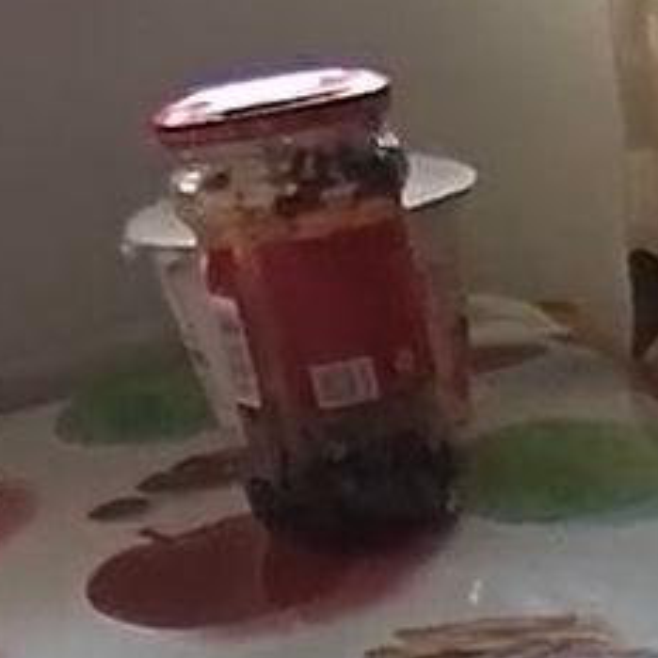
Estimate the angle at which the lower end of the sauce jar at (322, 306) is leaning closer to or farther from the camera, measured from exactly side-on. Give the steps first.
Ends: lower (371, 541); upper (267, 74)
Axis, upper to lower (right, down, forward): x=0.18, y=0.95, z=0.26
Result: 15 degrees farther from the camera
